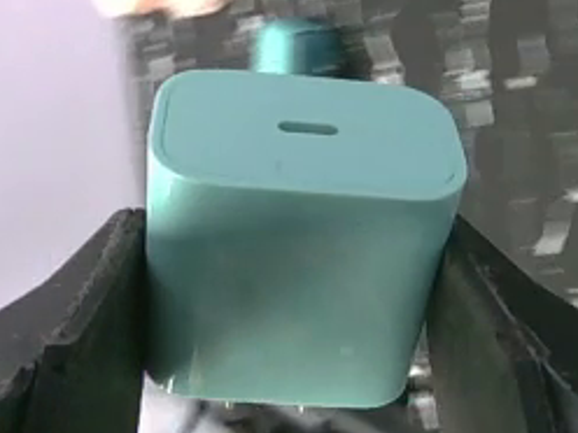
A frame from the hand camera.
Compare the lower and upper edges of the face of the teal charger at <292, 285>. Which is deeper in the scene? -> The lower edge
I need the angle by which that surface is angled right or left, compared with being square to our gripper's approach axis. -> Right by 1°
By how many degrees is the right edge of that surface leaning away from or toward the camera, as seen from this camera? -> 0°
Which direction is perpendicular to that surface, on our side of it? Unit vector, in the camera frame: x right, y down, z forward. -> x=0.00, y=0.64, z=-0.77
